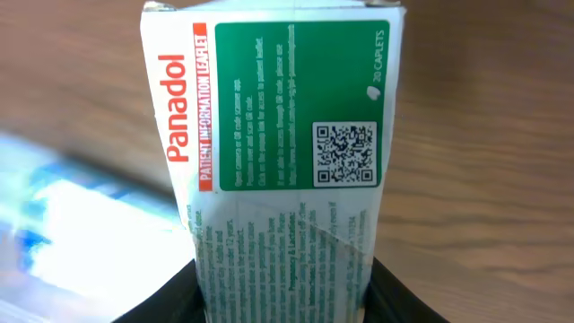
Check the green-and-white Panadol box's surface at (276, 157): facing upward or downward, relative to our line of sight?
down
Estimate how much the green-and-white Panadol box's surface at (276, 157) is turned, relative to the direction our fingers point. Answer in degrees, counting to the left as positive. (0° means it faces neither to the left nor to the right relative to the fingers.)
1
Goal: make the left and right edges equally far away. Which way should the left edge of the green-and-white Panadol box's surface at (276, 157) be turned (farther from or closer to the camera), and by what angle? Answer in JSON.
{"turn": "closer", "degrees": 3}
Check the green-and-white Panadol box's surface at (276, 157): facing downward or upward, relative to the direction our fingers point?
up
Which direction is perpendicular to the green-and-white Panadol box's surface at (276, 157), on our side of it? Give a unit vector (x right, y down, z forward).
[-0.01, 0.19, -0.98]
